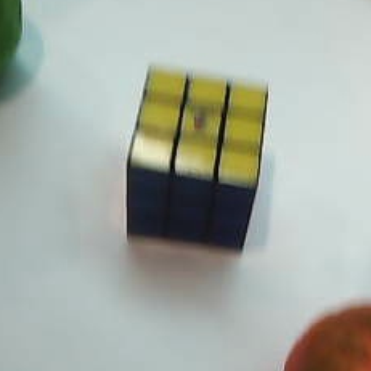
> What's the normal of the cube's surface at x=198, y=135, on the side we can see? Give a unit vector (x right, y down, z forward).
[0.07, -0.55, -0.83]
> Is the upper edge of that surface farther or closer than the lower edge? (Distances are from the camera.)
farther
